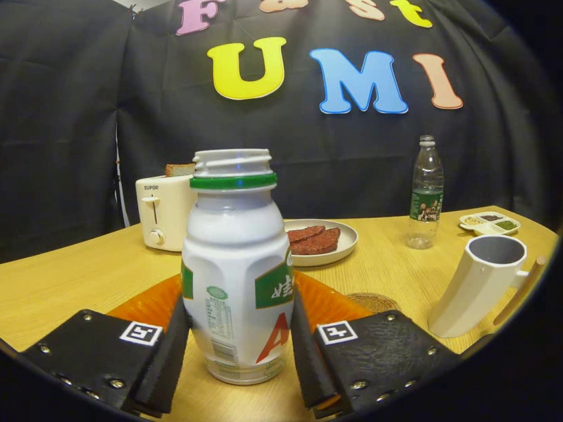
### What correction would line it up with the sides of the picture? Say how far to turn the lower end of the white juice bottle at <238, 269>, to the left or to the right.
turn it left by 2 degrees

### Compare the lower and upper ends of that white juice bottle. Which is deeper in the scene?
lower

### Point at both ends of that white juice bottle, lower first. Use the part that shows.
<243, 384> and <235, 149>

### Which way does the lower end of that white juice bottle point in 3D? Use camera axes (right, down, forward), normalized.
[0.02, 0.99, 0.11]

